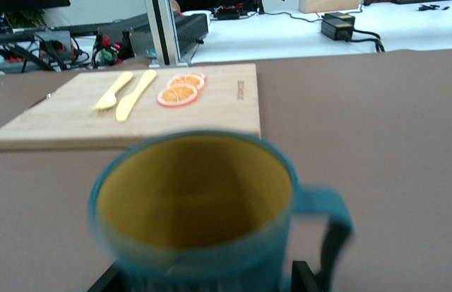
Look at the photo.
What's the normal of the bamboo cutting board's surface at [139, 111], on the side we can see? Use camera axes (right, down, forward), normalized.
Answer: x=-0.07, y=-0.83, z=-0.55
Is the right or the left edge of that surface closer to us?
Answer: The right edge.
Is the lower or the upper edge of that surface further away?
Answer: The upper edge.
